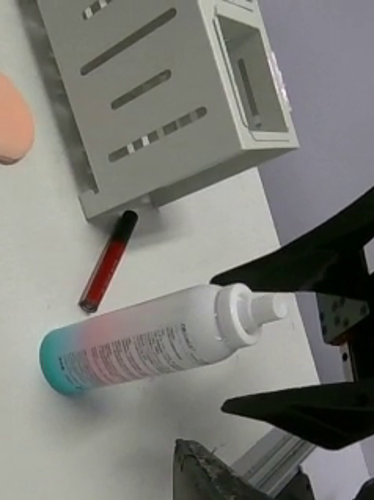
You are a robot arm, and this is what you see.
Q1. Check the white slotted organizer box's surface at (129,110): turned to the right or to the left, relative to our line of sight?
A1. To the left.

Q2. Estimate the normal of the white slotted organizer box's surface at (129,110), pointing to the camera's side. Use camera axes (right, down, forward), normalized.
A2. [-0.45, 0.12, -0.88]

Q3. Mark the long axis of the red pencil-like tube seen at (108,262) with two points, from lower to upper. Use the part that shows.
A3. (85,312) and (132,211)

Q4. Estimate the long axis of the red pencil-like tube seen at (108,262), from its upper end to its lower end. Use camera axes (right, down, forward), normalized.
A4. [-0.24, 0.65, -0.72]

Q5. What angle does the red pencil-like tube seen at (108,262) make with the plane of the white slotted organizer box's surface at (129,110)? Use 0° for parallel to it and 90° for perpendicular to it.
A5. 56 deg.

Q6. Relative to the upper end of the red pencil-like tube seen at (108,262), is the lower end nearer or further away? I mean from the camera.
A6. Nearer.

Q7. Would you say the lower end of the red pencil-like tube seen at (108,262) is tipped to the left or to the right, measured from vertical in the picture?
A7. To the left.

